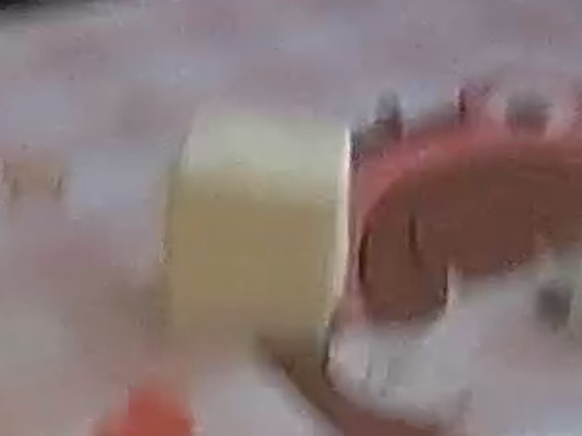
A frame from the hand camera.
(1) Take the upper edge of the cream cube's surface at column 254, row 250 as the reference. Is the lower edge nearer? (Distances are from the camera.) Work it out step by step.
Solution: Normal (right, down, forward): (-0.10, 0.55, -0.83)
Result: no
